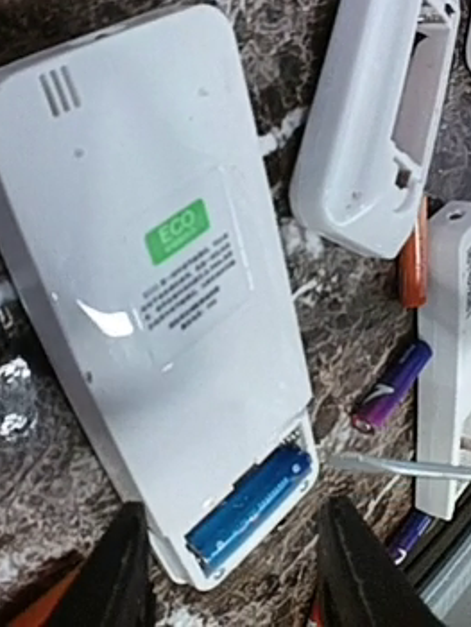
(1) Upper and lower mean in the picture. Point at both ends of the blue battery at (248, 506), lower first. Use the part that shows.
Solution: (194, 563) and (300, 448)
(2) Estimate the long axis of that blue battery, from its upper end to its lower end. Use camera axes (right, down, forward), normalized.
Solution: x=-0.64, y=0.58, z=-0.50
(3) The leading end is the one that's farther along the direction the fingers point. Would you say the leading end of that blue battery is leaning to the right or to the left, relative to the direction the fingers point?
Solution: right
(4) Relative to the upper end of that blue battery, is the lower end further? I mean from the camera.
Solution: no
